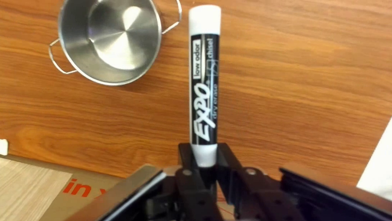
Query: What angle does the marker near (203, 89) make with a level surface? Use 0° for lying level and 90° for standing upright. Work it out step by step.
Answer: Ends: upper (206, 5); lower (200, 167)
Axis, lower to upper (right, down, forward): [0.02, -0.99, -0.14]
Up: [-0.03, 0.31, -0.95]
Result: 10°.
